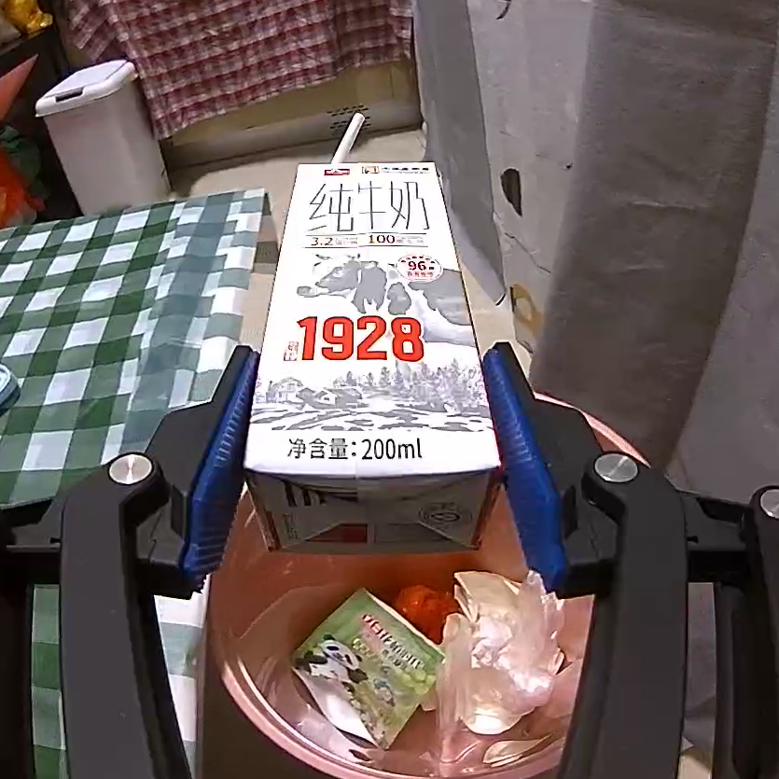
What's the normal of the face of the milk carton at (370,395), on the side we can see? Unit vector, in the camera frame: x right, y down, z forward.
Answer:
x=0.01, y=-0.59, z=-0.81
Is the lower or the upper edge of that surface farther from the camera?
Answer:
the upper edge
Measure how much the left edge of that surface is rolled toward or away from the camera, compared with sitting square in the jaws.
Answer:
away from the camera by 1 degree
